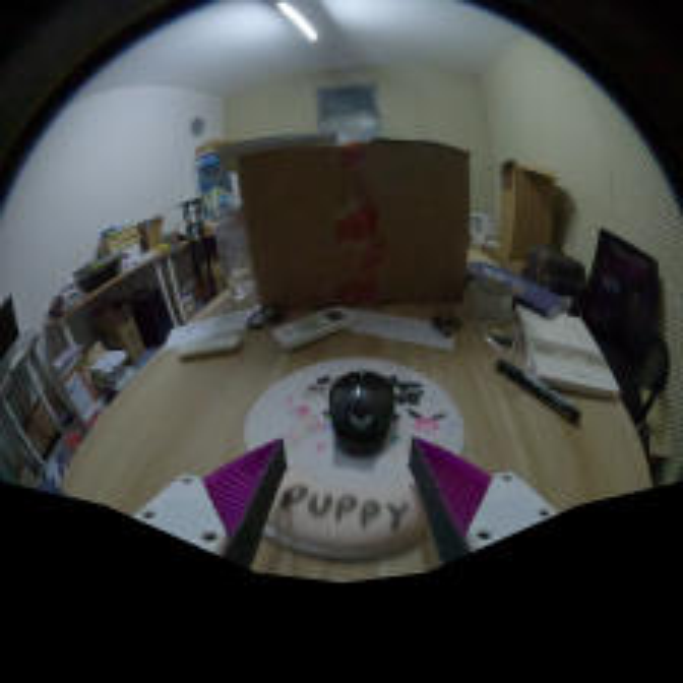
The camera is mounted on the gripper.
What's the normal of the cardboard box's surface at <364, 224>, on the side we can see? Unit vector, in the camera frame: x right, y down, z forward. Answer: (0.00, 0.54, -0.84)
